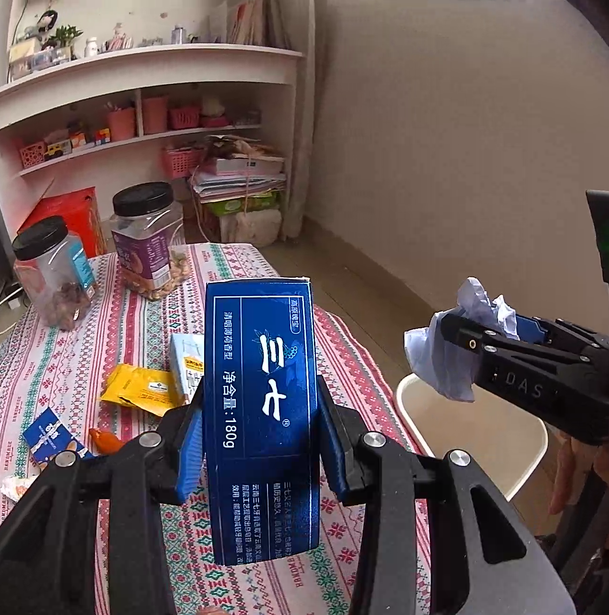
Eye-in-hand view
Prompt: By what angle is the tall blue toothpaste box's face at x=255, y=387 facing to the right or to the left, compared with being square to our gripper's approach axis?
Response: To the right by 3°

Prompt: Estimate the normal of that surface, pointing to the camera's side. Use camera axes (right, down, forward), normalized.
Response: [0.19, -0.28, -0.94]

